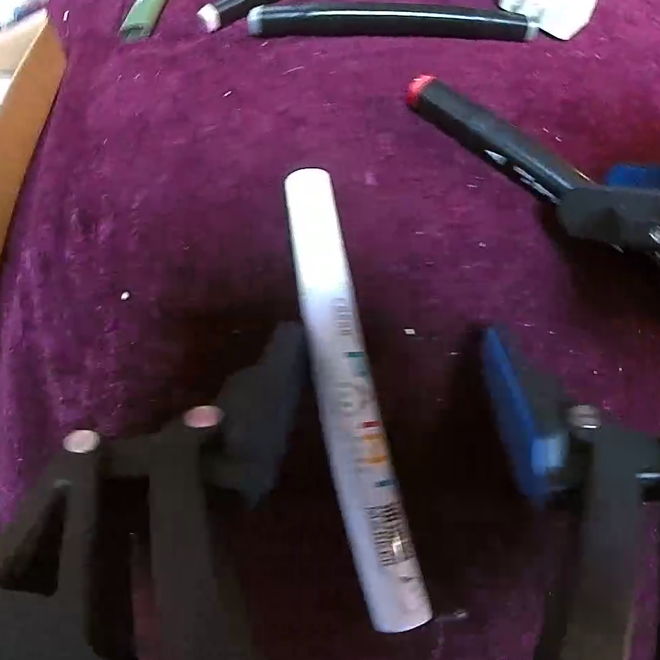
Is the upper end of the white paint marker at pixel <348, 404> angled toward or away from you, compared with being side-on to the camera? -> away
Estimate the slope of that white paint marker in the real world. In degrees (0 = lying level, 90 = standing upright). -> 1 degree
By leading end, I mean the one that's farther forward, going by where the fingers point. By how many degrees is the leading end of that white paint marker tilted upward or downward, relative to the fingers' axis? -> up by 44 degrees
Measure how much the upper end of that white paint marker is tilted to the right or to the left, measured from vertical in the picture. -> left by 12 degrees
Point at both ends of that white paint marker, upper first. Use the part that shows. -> <306, 169> and <407, 630>
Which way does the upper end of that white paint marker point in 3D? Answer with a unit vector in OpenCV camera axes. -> x=-0.17, y=-0.94, z=0.30
